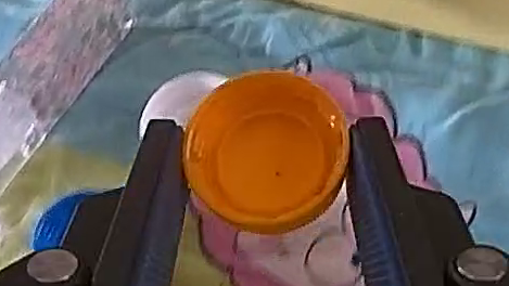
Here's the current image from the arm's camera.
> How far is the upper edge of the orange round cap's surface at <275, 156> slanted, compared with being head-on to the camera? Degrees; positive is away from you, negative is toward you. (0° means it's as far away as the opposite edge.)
15
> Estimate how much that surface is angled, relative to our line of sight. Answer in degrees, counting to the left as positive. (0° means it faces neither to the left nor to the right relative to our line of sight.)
9
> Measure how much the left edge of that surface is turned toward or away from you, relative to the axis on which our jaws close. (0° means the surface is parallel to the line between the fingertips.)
9° away from me
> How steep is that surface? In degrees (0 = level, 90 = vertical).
14°
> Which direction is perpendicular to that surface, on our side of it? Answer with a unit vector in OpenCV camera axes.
[-0.18, -0.27, -0.95]
